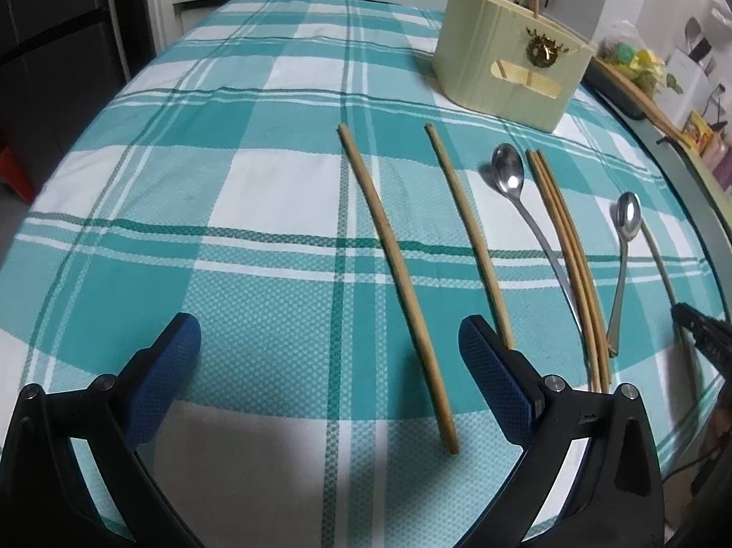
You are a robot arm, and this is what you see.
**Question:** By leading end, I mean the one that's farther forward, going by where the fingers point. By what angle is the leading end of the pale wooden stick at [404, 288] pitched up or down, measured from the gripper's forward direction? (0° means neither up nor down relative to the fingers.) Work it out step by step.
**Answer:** Ends: upper [341, 123]; lower [455, 453]
Axis, lower to upper (right, down, forward): x=-0.26, y=-0.86, z=0.43
Fingers: x=-0.13, y=-0.40, z=0.91
Result: up by 38 deg

